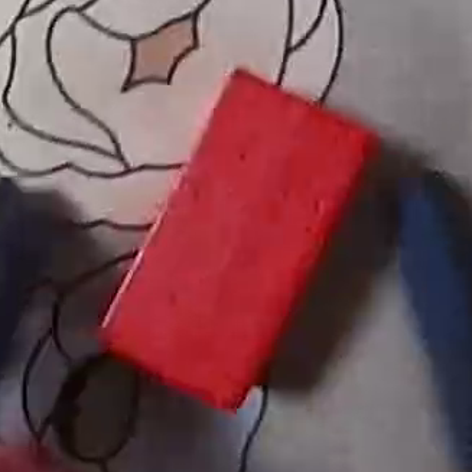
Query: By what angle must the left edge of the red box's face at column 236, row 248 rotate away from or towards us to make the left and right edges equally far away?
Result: Turn it 8 degrees towards us
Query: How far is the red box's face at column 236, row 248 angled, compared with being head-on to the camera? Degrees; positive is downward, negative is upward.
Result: 2
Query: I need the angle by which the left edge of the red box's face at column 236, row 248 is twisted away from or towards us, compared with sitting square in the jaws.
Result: 9 degrees away
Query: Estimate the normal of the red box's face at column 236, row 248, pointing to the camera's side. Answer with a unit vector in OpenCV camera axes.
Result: x=-0.13, y=0.03, z=-0.99
